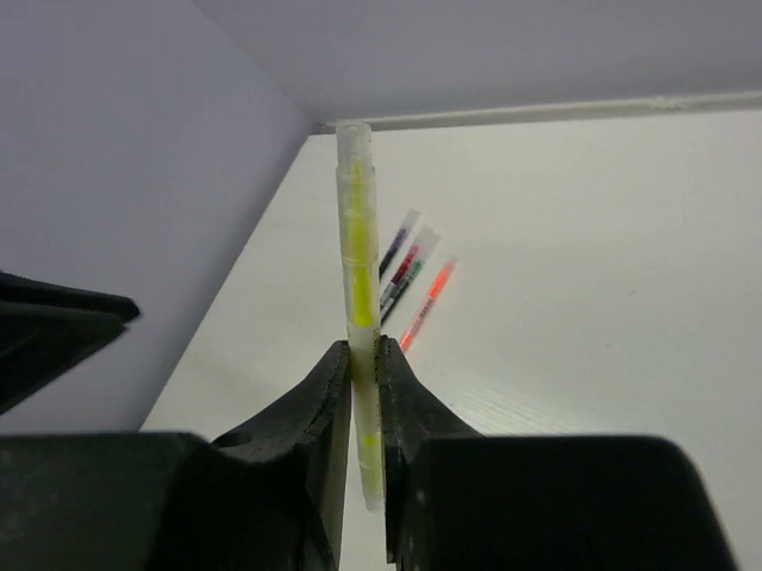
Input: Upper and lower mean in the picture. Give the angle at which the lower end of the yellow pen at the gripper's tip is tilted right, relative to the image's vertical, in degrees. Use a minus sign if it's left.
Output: 3
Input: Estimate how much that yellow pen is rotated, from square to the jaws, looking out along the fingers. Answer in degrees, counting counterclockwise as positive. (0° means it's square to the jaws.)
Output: 0
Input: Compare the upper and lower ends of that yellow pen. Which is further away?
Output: lower
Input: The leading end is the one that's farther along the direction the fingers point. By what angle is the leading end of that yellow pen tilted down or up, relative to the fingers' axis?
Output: up by 72 deg
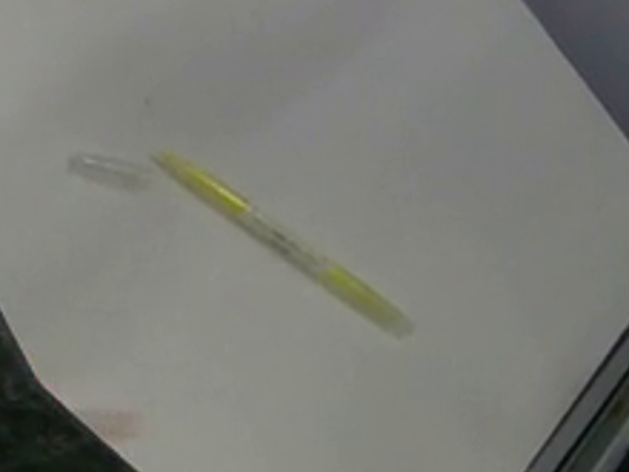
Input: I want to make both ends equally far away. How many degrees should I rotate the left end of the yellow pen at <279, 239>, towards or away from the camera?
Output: turn it away from the camera by 26 deg
